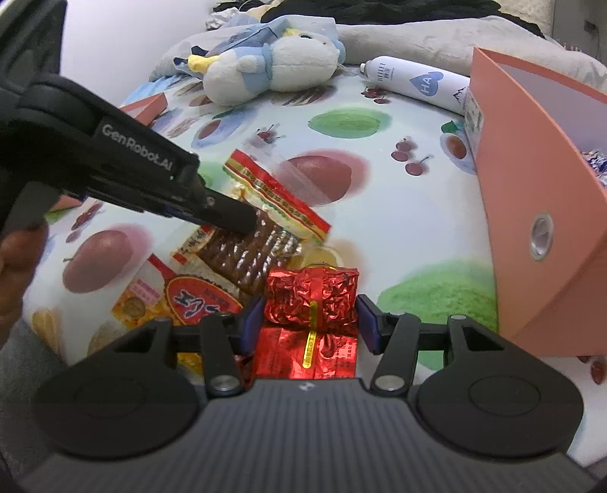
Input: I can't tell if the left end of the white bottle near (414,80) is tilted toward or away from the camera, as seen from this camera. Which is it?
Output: Away
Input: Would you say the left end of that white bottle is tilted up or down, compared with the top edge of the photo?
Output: Up
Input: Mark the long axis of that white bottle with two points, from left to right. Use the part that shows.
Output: (360,66) and (467,99)
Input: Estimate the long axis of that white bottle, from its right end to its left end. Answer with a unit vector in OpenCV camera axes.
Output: [-0.69, -0.52, 0.50]
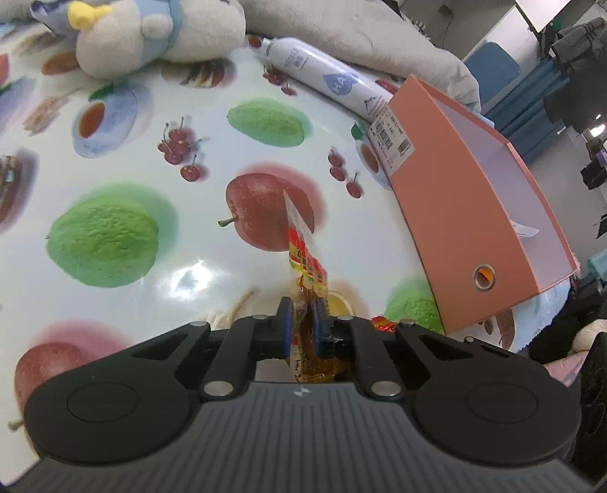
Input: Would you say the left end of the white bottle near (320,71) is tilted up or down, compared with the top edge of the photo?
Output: Up
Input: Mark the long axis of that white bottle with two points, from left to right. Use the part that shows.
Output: (256,38) and (382,110)
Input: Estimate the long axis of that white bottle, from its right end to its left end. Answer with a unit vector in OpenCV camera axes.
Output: [-0.86, -0.47, -0.21]
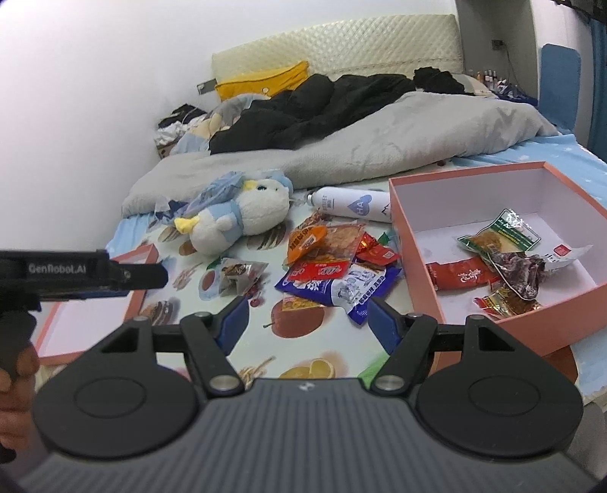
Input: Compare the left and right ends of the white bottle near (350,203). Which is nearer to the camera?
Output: Right
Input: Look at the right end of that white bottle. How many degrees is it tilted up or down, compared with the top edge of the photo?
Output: 7° down
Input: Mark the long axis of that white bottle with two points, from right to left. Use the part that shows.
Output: (392,208) and (307,198)
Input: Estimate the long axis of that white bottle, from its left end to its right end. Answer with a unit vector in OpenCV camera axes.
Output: [0.82, 0.18, -0.54]
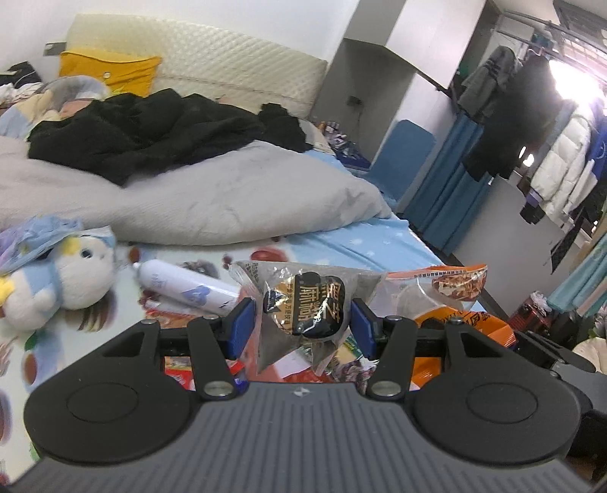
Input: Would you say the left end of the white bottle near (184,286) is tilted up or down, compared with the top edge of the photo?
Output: Up
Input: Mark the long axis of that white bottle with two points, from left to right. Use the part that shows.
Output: (132,265) and (236,304)
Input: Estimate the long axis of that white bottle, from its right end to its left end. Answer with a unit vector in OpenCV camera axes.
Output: [-0.94, -0.31, -0.15]
